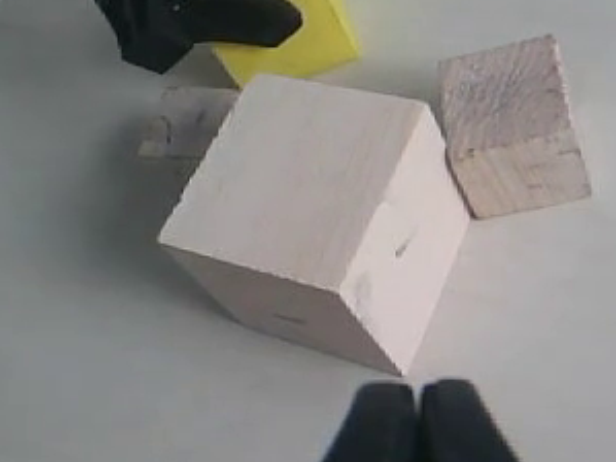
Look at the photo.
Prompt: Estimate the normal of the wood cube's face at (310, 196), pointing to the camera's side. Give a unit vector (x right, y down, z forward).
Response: (-0.37, -0.49, -0.79)

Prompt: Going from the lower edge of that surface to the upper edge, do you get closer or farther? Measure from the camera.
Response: Farther.

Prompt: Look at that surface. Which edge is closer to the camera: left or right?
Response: Right.

